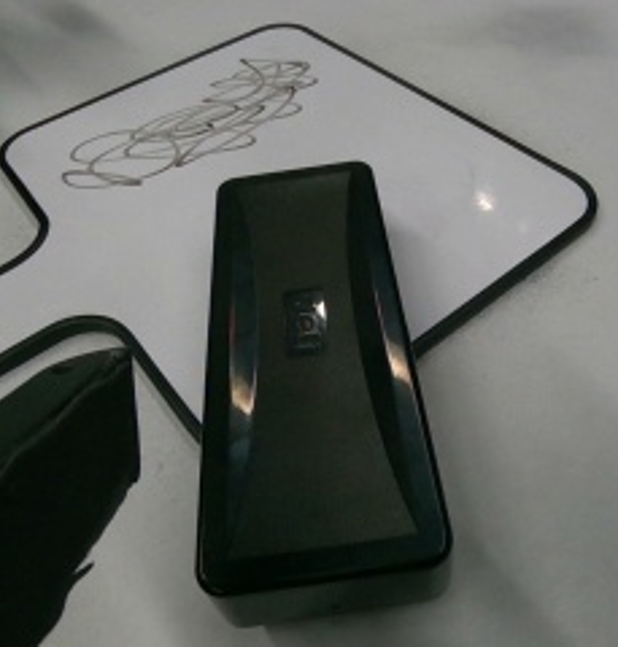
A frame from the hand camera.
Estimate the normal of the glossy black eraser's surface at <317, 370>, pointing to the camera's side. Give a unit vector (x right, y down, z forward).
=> x=-0.16, y=-0.60, z=-0.79
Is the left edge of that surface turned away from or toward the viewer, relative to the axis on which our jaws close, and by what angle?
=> Away by 6°
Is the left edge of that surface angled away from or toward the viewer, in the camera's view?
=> Away
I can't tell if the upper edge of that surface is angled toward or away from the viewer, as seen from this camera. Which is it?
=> Away
